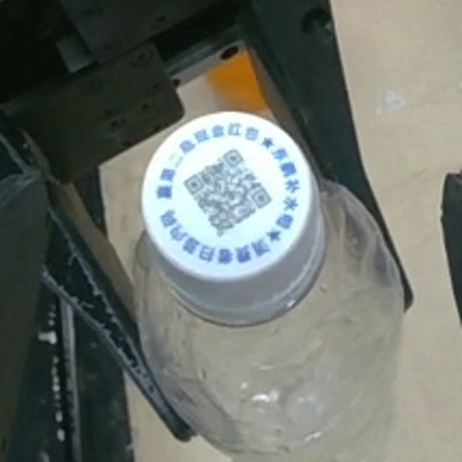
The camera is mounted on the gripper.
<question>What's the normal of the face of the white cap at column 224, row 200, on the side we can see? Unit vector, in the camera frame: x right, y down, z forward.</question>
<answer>[-0.08, -0.20, -0.98]</answer>
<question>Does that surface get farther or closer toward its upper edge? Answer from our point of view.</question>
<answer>farther</answer>
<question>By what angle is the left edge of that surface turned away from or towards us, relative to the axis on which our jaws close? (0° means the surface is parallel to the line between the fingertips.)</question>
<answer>4 deg away</answer>
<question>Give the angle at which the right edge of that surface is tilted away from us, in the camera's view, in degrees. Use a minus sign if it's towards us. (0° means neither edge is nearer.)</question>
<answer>-5</answer>
